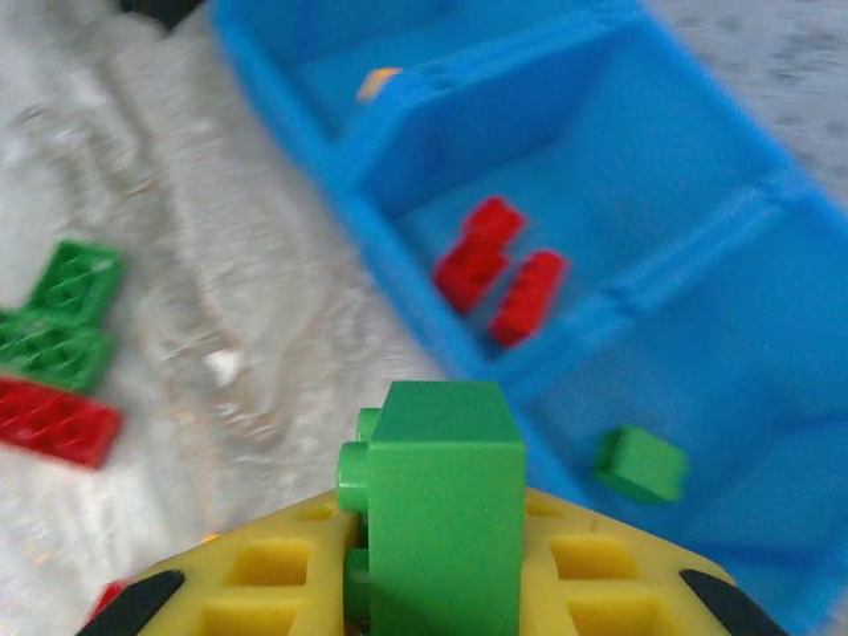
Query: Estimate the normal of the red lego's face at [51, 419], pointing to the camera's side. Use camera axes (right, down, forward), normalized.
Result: x=0.23, y=-0.23, z=-0.94
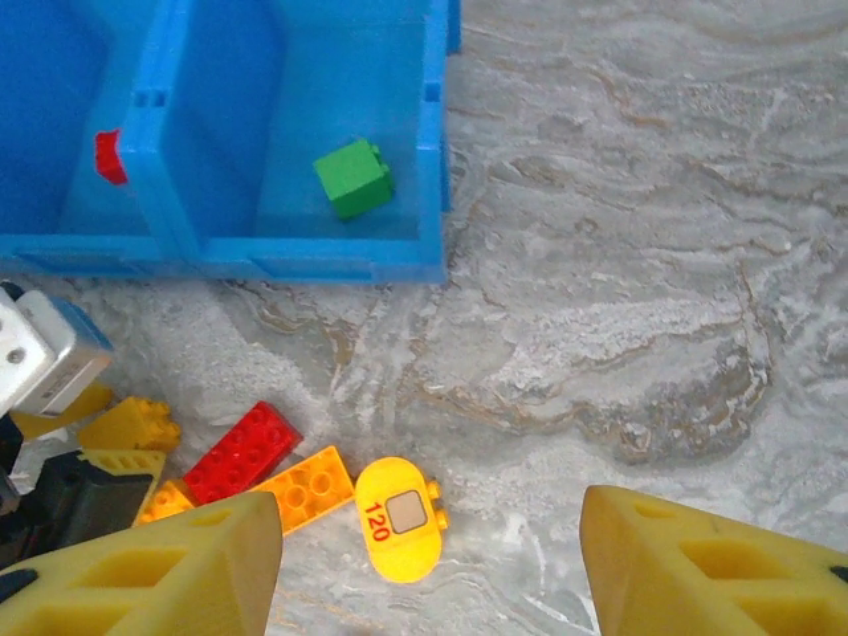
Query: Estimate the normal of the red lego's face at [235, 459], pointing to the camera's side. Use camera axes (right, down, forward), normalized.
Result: x=-0.07, y=-0.28, z=-0.96
